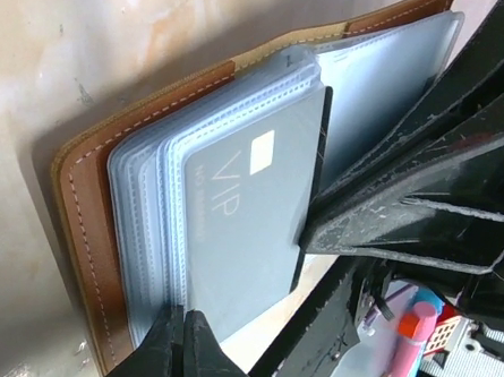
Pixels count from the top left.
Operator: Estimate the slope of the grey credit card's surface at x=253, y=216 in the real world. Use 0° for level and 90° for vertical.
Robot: 12 degrees
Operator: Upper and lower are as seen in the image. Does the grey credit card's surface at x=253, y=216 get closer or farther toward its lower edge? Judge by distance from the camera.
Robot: farther
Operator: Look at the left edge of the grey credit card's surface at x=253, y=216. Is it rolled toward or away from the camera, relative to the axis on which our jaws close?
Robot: toward the camera
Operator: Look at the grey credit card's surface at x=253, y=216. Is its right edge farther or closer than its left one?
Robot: farther
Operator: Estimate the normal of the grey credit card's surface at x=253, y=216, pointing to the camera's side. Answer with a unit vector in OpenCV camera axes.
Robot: [0.74, 0.41, -0.53]
